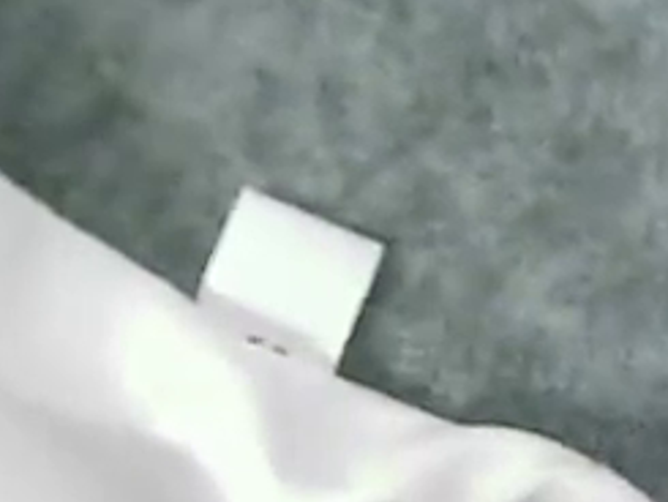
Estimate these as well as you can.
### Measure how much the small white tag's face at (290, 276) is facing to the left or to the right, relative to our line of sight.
8° to the left.

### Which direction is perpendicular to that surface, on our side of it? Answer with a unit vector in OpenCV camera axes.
(-0.11, 0.00, -0.99)

